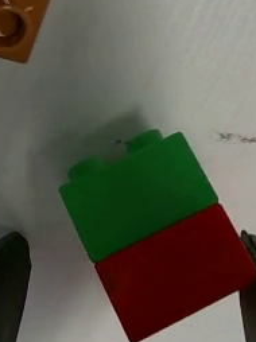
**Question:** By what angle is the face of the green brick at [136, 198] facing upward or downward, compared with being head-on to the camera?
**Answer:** Up by 7°.

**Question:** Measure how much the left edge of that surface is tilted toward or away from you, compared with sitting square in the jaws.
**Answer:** 0°.

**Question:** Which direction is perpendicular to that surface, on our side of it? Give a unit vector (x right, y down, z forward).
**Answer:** [-0.04, -0.17, -0.98]

